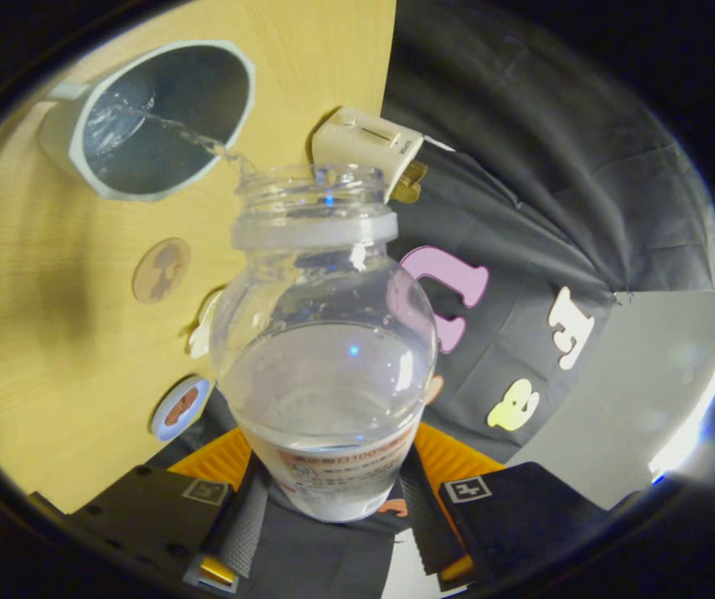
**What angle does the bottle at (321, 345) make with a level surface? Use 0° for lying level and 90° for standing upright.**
35 degrees

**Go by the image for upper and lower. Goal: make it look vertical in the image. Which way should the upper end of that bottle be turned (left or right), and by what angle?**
Turn it right by 6 degrees

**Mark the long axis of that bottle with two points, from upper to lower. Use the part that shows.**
(307, 165) and (344, 522)

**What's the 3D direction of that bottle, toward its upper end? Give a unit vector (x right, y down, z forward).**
x=-0.07, y=-1.00, z=-0.07

